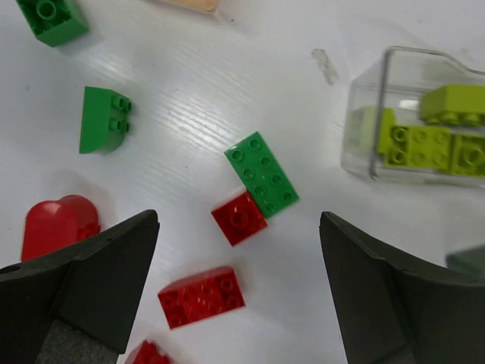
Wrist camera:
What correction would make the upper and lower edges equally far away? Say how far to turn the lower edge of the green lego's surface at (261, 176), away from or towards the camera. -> turn it towards the camera by 3°
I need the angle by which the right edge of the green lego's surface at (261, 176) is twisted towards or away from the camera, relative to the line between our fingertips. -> 0°
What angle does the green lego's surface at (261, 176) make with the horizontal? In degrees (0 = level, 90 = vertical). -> 2°
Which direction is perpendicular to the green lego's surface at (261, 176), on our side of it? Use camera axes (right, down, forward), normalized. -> x=-0.02, y=0.06, z=-1.00
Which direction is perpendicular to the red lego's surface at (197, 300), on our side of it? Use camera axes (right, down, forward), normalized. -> x=-0.02, y=0.03, z=-1.00
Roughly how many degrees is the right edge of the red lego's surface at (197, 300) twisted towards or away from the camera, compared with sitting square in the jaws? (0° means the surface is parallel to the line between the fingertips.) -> away by 1°
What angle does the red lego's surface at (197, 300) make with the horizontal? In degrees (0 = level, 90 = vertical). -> 4°
